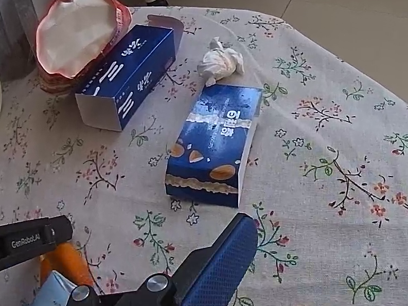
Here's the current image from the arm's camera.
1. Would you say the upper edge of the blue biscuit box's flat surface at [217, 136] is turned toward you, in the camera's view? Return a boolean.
false
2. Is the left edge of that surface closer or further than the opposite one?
further
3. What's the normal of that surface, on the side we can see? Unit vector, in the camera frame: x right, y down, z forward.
[-0.18, -0.63, -0.76]
